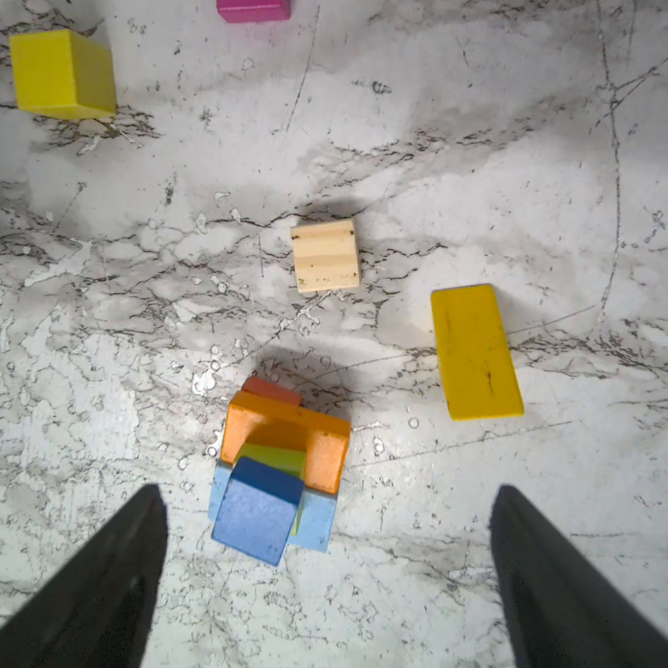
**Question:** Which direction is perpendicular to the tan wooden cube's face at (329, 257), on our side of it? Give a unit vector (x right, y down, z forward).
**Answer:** [-0.14, 0.30, -0.95]

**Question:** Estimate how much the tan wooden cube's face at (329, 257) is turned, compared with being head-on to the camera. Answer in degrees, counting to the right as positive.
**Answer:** -9

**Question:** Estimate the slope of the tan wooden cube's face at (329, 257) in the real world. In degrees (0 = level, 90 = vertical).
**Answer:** 0°

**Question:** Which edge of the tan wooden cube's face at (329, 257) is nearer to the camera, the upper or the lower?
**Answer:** upper

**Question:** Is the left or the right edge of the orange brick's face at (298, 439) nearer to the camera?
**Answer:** right

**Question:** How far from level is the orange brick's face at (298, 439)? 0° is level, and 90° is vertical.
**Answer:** 1°

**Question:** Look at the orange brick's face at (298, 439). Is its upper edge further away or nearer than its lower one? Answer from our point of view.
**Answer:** nearer

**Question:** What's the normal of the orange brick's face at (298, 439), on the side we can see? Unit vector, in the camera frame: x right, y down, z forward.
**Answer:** [-0.12, 0.30, -0.95]

